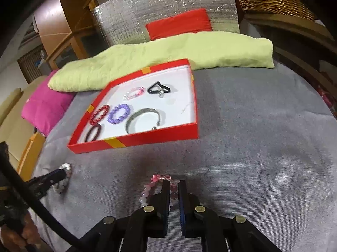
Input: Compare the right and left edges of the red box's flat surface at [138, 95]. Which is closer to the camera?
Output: The right edge.
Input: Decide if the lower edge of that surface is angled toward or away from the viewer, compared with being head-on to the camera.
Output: Toward the viewer.
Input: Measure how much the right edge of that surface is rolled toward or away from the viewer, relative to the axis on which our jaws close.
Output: Toward the viewer by 14 deg.
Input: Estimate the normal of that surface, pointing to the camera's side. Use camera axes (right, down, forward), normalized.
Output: x=-0.25, y=-0.68, z=-0.69
